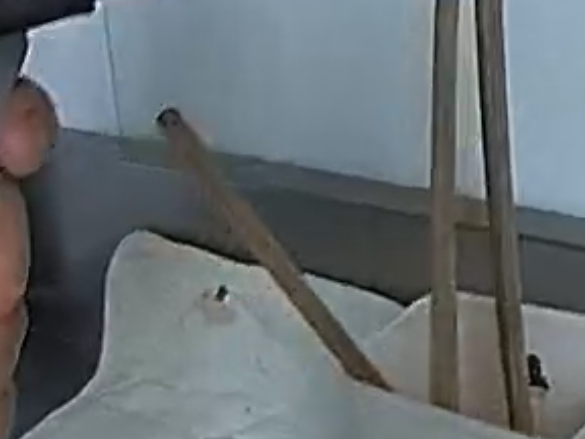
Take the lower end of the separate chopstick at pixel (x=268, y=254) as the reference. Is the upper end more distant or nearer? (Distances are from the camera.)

Nearer

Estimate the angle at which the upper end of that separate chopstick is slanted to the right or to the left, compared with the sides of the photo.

38° to the left

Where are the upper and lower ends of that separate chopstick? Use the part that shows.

(x=161, y=112) and (x=381, y=394)

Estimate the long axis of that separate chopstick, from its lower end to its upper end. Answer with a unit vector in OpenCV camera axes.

[-0.60, -0.76, -0.27]

